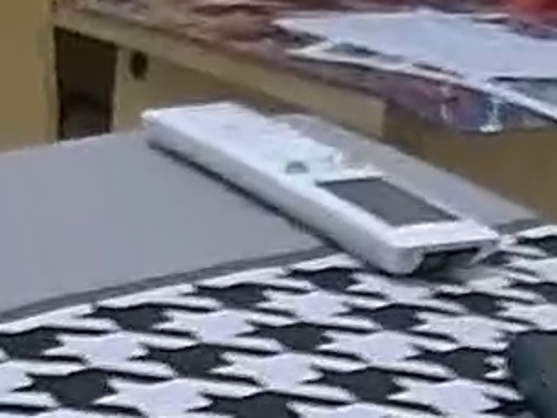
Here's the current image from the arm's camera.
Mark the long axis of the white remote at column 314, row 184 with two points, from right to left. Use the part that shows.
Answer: column 476, row 268 and column 150, row 107
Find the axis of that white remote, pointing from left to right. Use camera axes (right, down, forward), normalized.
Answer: [0.57, 0.32, -0.75]
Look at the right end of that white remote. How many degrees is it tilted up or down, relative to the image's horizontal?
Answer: 26° down.
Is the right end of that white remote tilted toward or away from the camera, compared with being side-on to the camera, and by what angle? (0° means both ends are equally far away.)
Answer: 50° toward the camera.
